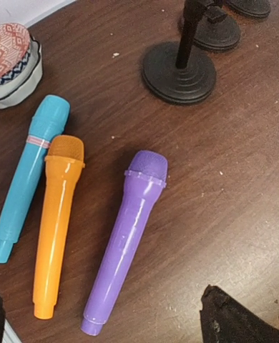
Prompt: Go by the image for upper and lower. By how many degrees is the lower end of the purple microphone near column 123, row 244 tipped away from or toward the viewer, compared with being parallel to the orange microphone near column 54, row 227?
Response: 1° away from the viewer.

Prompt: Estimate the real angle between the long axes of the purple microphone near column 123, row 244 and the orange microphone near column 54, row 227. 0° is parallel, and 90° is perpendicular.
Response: 10°.

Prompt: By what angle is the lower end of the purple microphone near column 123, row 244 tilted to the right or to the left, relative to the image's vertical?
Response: 20° to the left.

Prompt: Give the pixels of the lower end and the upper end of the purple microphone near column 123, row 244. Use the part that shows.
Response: column 88, row 334 and column 154, row 152

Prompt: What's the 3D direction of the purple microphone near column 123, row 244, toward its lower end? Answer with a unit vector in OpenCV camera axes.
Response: x=-0.31, y=0.94, z=-0.11

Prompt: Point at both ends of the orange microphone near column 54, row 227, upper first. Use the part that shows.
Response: column 70, row 135 and column 43, row 319

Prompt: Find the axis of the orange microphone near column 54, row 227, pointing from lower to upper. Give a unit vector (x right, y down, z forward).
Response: x=0.14, y=-0.98, z=0.13

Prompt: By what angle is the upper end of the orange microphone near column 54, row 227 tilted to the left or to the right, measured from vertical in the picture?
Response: 9° to the right.

